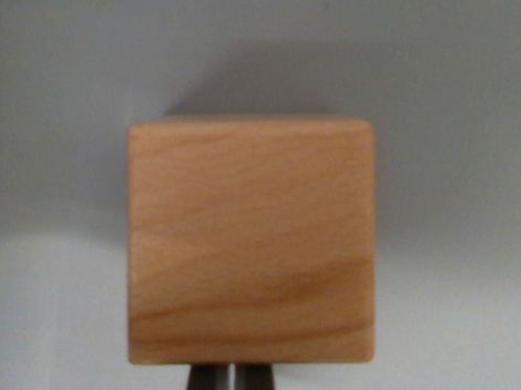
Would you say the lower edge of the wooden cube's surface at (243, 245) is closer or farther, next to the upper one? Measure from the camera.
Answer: farther
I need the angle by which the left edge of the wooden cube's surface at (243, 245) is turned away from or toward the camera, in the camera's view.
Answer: 0 degrees
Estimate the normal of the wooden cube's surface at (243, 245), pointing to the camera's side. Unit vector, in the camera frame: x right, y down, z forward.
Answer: (0.02, 0.11, -0.99)
